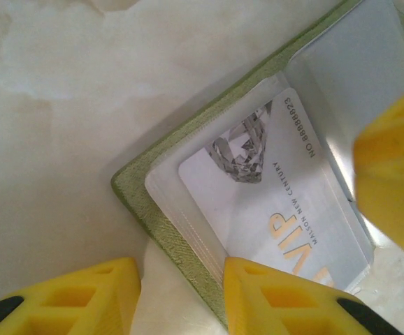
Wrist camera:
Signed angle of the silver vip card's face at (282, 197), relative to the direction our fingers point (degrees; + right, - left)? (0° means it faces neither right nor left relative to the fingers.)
21
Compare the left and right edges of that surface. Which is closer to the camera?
left
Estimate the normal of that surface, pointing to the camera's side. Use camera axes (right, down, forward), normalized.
x=0.41, y=0.01, z=-0.91
